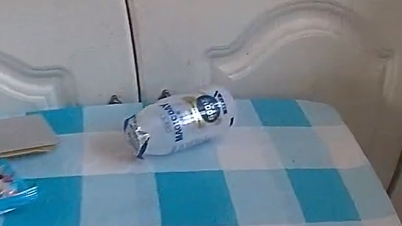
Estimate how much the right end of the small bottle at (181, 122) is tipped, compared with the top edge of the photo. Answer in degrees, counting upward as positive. 15
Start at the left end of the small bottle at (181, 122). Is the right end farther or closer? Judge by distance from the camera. Farther.
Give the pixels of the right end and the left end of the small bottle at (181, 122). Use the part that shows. (235, 108) and (125, 137)
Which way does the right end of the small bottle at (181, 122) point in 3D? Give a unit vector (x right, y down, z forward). (0.84, -0.23, 0.49)
